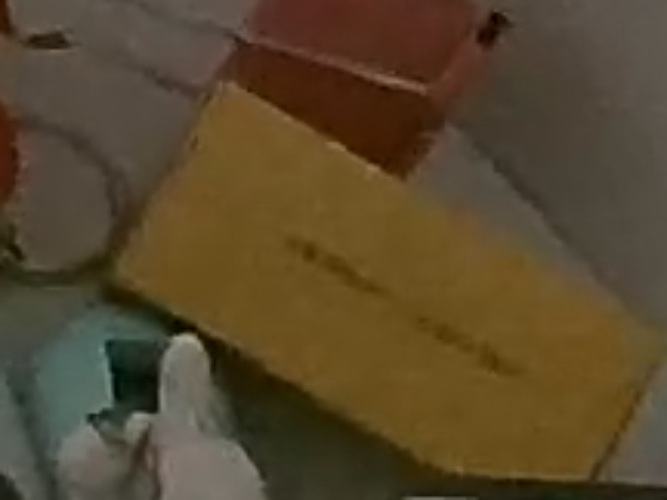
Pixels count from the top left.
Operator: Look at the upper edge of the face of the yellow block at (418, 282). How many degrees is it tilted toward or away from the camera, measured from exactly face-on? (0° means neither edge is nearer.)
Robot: 1 degree away.
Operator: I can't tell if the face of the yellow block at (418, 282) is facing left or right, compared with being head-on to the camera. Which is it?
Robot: Right.
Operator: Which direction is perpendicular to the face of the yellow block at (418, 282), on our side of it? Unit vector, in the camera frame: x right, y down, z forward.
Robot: [0.14, -0.04, -0.99]
